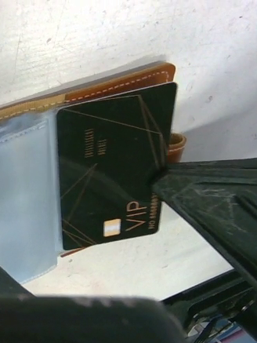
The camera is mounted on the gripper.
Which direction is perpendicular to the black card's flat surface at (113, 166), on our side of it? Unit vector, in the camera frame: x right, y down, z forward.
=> x=0.52, y=0.44, z=-0.73
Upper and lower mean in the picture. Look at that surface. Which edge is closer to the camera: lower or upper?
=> Upper
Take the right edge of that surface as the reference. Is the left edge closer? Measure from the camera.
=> Yes
